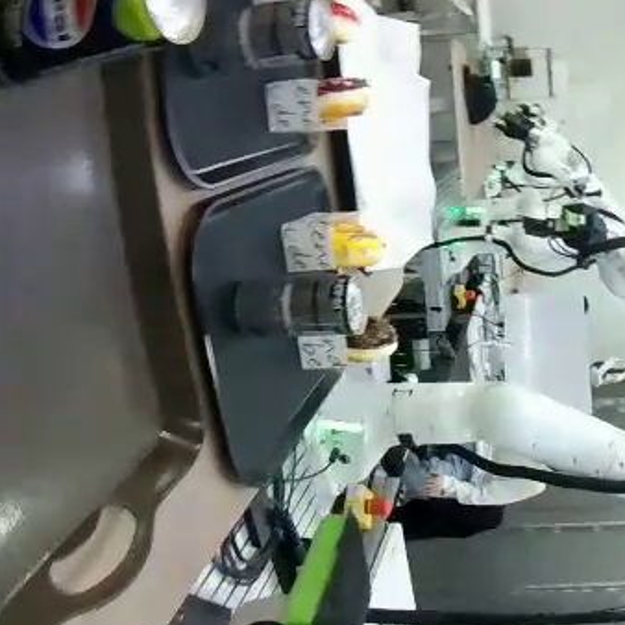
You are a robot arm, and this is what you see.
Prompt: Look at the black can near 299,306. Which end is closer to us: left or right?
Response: The right end

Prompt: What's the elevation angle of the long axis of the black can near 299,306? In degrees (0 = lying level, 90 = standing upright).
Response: 88 degrees

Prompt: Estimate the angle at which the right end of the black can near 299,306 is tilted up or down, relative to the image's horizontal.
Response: 5 degrees up

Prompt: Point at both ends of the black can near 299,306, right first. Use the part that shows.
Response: 365,300 and 233,311

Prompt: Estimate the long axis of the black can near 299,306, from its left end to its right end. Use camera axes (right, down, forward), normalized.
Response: [0.93, -0.07, -0.36]

